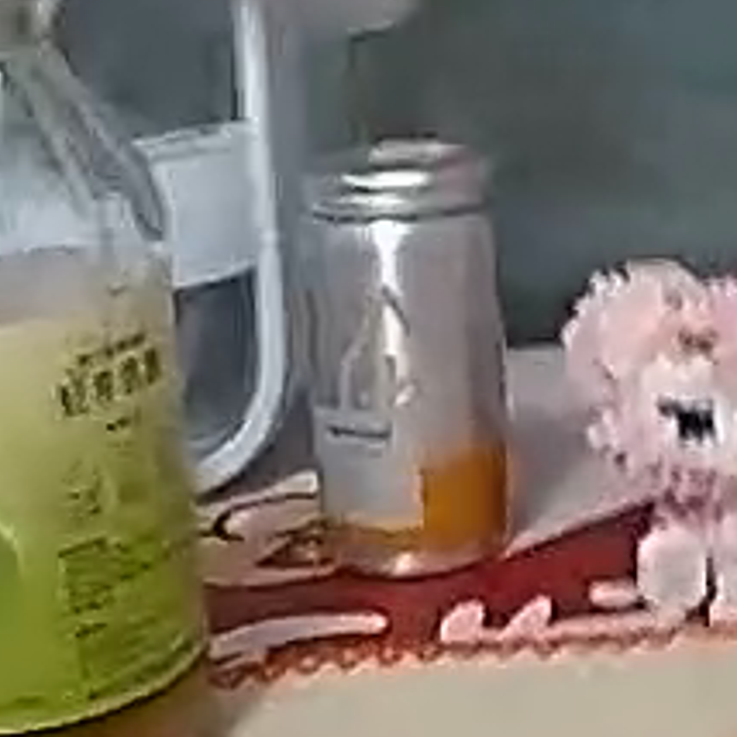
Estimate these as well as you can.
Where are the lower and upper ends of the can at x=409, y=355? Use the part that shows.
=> x=426, y=570 and x=394, y=141
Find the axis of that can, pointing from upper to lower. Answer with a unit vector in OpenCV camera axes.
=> [0.10, 0.97, 0.23]
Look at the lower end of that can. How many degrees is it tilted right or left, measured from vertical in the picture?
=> 4 degrees right
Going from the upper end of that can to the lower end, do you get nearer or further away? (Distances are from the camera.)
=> further away
